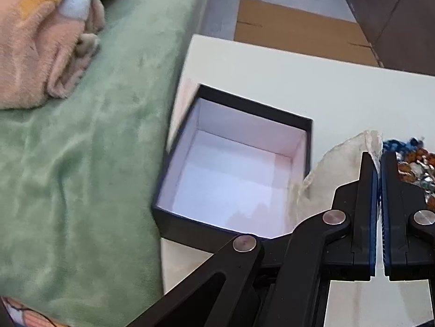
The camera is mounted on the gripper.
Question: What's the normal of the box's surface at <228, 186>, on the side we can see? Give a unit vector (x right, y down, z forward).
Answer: (0.06, -0.52, -0.85)

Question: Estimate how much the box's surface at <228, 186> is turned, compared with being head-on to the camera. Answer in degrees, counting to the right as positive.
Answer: 5

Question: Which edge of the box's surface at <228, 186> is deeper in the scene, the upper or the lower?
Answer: upper

